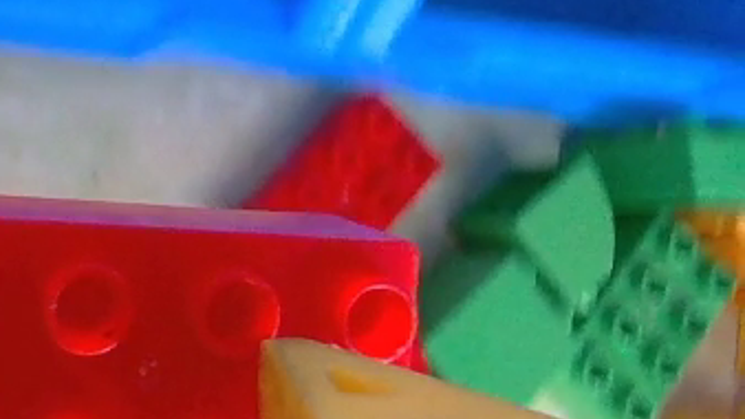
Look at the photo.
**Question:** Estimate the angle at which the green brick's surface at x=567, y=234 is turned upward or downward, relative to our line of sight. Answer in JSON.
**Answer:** {"direction": "up", "degrees": 2}

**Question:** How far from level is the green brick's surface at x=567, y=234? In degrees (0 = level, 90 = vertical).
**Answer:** 1 degree

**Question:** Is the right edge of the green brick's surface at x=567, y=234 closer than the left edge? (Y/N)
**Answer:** N

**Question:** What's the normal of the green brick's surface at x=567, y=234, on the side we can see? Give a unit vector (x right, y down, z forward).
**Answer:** [0.51, -0.04, -0.86]

